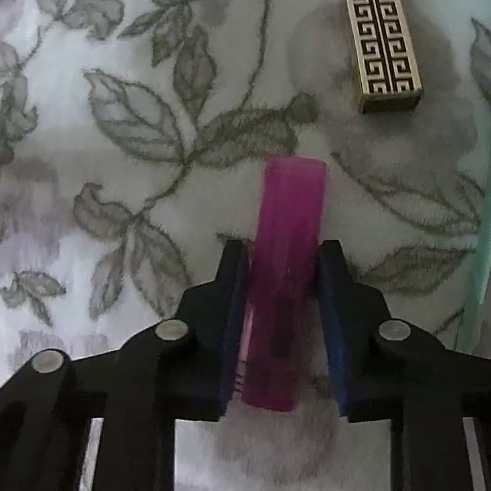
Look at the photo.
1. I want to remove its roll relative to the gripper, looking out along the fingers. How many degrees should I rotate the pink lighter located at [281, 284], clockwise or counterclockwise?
turn it 6 degrees CCW
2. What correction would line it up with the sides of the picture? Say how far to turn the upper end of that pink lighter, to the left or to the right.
turn it 6 degrees left
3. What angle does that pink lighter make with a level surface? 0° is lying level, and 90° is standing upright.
7 degrees
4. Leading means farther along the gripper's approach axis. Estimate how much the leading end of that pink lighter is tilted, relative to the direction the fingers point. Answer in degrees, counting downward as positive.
-67
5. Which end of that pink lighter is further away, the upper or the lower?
lower
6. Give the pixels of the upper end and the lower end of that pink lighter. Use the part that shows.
[295, 156] and [267, 411]
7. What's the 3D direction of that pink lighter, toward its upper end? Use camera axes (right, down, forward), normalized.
[0.11, -0.99, -0.12]
